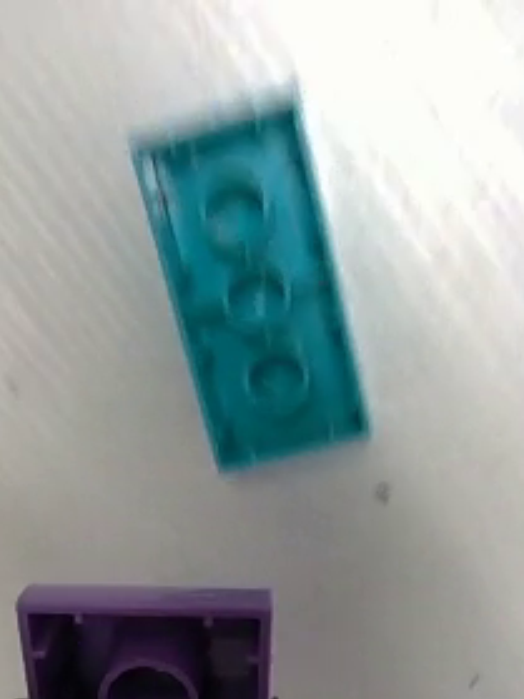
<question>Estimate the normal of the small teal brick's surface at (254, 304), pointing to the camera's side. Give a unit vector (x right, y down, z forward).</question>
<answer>[-0.07, 0.10, -0.99]</answer>
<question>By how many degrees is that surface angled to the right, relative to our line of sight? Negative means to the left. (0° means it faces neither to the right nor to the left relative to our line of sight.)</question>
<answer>-5</answer>
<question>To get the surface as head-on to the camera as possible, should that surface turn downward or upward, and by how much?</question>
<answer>Turn it 3° up.</answer>
